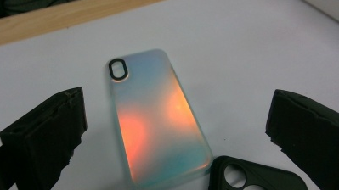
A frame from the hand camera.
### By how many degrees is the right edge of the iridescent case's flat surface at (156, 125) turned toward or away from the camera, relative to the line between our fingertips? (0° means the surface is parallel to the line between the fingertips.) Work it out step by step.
Normal (right, down, forward): [0.08, -0.52, -0.85]
Line between the fingertips: [1.00, 0.00, 0.06]
Result: Away by 2 degrees.

